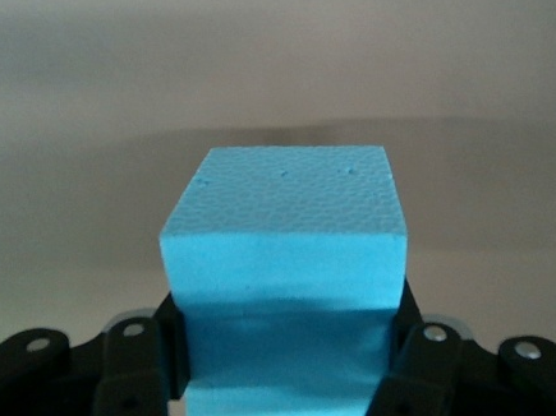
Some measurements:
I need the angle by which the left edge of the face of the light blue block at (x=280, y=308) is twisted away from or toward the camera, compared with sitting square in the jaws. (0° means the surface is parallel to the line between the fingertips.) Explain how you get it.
Normal (right, down, forward): (-0.06, 0.49, -0.87)
Line between the fingertips: (0.99, -0.01, -0.10)
Result: toward by 2°

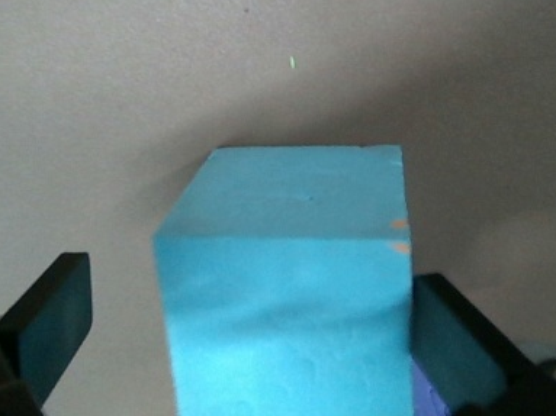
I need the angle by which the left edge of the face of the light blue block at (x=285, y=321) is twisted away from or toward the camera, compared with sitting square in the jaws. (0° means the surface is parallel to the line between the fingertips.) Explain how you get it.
Normal (right, down, forward): (-0.15, 0.45, -0.88)
Line between the fingertips: (1.00, -0.02, -0.03)
Result: away by 7°

